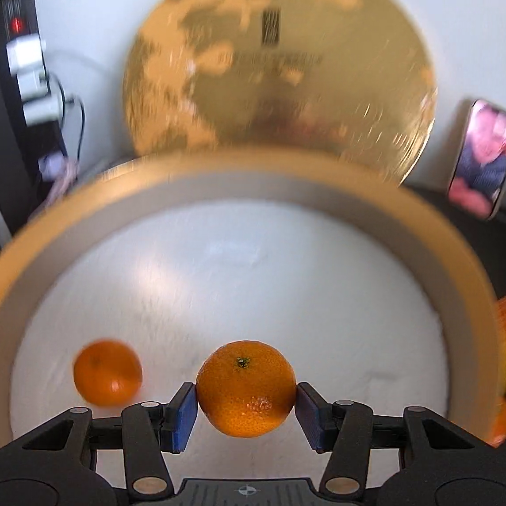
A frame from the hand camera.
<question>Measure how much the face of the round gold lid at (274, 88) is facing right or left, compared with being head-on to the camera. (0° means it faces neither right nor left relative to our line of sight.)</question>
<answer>8 degrees left.</answer>
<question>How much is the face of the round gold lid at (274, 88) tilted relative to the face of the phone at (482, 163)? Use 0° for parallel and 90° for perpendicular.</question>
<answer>34 degrees.</answer>
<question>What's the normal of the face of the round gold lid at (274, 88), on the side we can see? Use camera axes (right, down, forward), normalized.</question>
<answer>[-0.20, 0.32, -0.93]</answer>
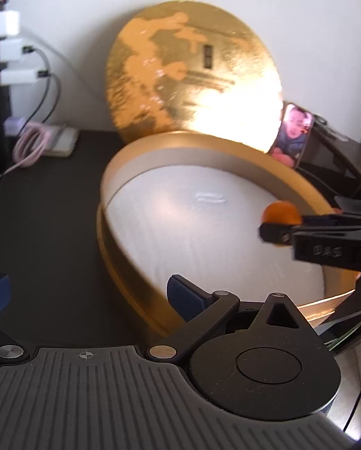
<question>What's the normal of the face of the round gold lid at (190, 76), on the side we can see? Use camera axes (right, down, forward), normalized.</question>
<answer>[0.27, 0.43, -0.86]</answer>
